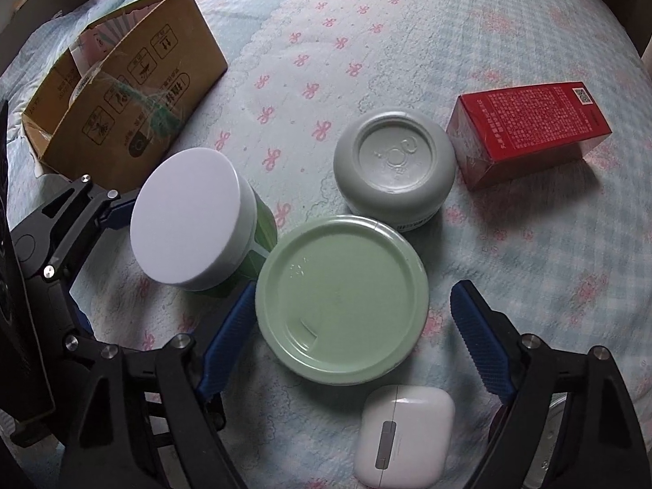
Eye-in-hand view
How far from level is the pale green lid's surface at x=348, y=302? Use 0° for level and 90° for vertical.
5°.
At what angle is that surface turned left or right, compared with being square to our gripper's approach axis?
11° left.
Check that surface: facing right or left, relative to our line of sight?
Left.
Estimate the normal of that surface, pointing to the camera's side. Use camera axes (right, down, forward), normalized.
[-0.24, -0.30, -0.92]
